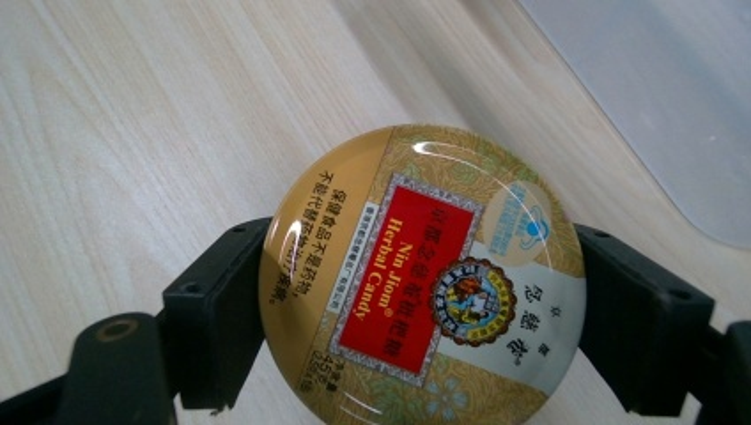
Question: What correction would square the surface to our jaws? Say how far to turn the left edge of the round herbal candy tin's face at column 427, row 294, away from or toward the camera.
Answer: turn it 1 deg toward the camera

